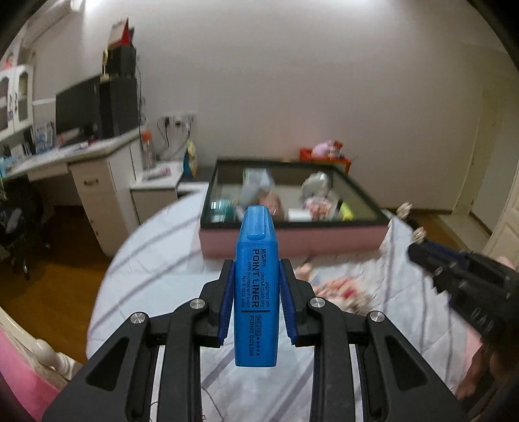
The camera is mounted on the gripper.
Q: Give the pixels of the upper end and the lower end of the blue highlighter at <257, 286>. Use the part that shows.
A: <257, 204> and <256, 367>
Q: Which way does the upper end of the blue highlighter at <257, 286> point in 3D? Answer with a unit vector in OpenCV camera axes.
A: x=0.00, y=-0.86, z=0.52
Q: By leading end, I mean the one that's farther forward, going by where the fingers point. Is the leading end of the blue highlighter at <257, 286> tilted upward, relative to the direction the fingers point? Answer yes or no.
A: yes
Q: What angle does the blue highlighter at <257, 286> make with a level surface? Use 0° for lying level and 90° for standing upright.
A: 26 degrees
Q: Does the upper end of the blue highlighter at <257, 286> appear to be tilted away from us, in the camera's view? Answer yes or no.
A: yes
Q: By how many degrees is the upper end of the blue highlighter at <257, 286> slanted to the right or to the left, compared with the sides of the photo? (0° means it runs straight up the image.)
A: 0 degrees
